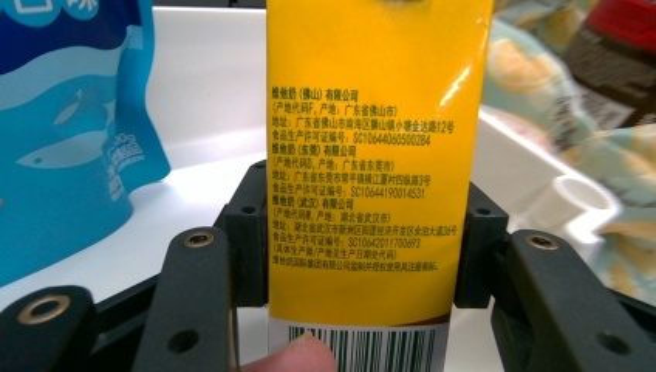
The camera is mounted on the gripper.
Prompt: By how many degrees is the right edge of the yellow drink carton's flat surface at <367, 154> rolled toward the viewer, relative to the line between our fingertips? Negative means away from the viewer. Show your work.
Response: Normal (right, down, forward): x=0.00, y=0.23, z=-0.97
Line between the fingertips: x=1.00, y=0.00, z=0.00
Result: 0

